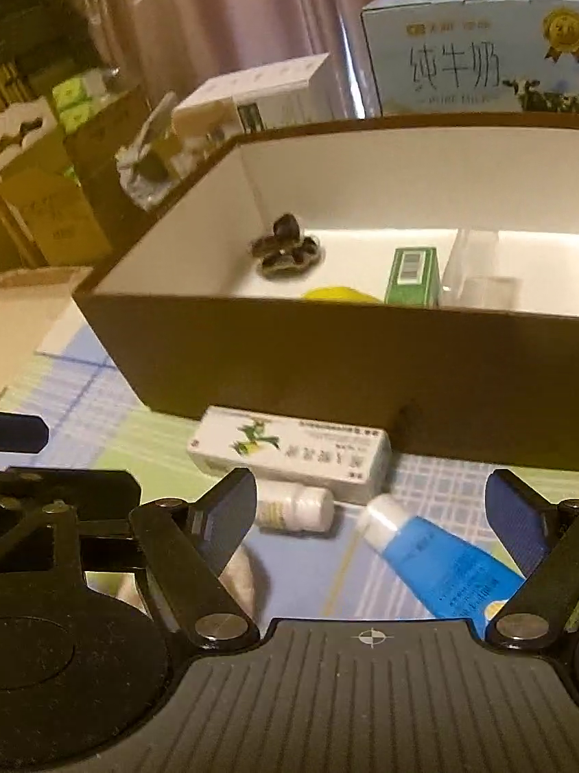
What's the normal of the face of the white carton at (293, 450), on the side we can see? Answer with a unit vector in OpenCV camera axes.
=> x=-0.30, y=-0.65, z=-0.70
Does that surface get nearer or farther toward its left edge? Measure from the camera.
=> farther
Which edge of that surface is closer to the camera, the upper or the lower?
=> the lower edge
